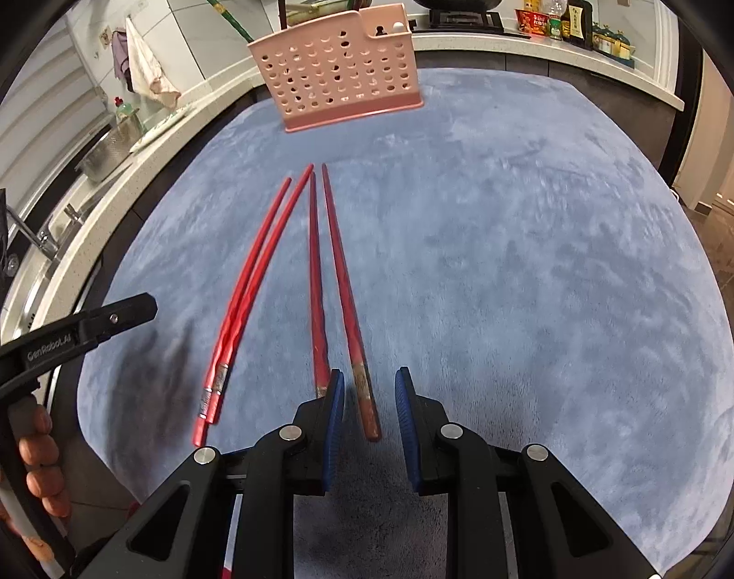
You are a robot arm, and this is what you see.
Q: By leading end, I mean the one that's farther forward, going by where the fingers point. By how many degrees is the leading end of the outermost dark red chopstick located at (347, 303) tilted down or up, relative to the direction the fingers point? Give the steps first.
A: Ends: upper (323, 163); lower (374, 441)
Axis, lower to upper (right, down, forward): x=-0.19, y=-0.80, z=0.58
Fingers: x=0.00, y=-0.19, z=0.98
Result: up by 43°
